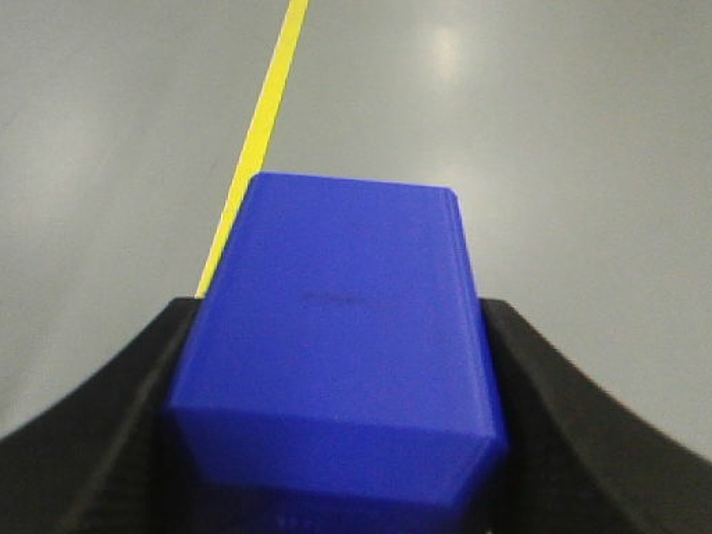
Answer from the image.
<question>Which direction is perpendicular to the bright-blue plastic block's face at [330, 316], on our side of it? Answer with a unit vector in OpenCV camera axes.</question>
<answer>x=0.03, y=-0.86, z=-0.50</answer>
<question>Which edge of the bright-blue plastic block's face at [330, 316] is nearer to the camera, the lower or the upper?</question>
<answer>Lower.</answer>
